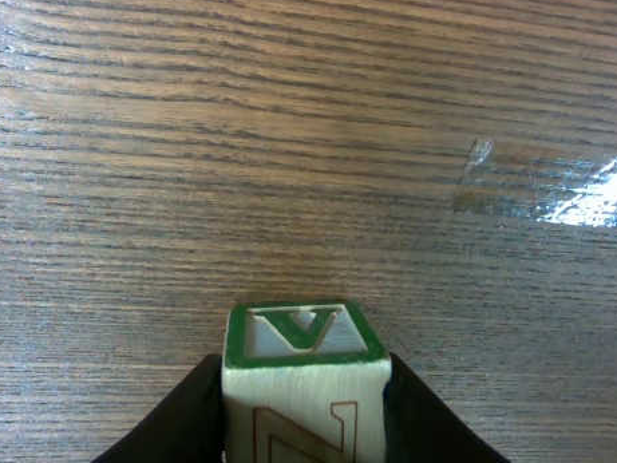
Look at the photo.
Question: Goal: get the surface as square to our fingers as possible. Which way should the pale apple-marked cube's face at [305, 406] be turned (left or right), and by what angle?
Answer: turn it left by 6 degrees

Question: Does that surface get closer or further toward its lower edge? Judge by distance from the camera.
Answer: further

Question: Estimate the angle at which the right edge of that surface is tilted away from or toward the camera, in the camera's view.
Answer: away by 7 degrees

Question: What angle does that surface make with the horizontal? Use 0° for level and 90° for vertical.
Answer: 2 degrees

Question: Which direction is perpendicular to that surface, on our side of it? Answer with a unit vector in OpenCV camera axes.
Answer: x=0.10, y=0.18, z=-0.98

